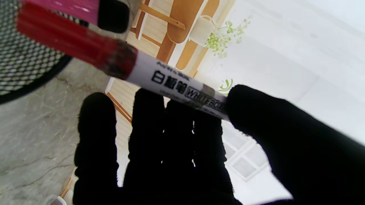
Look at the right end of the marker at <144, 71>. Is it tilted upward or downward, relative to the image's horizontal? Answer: Downward.
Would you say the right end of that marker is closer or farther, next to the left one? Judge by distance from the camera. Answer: Farther.
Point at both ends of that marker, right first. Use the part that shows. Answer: <233, 111> and <17, 15>
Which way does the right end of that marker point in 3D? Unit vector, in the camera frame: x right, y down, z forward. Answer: [0.76, 0.29, 0.58]
